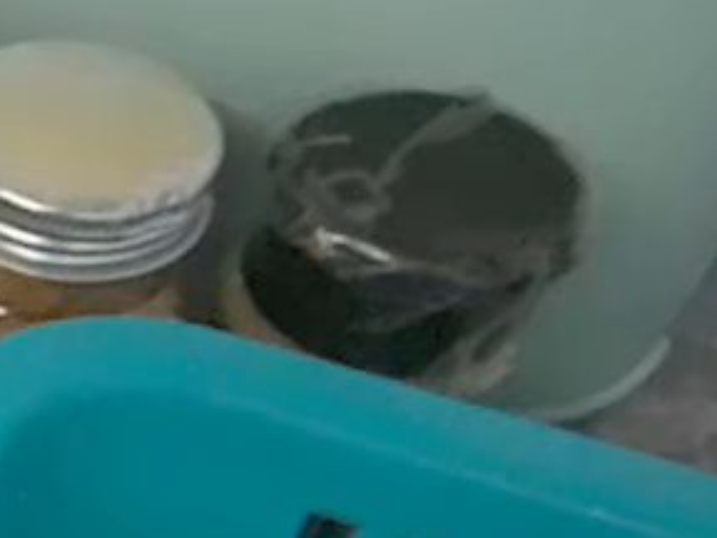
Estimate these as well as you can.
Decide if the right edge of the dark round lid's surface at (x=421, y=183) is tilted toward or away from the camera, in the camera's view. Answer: away from the camera
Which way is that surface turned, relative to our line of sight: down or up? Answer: up
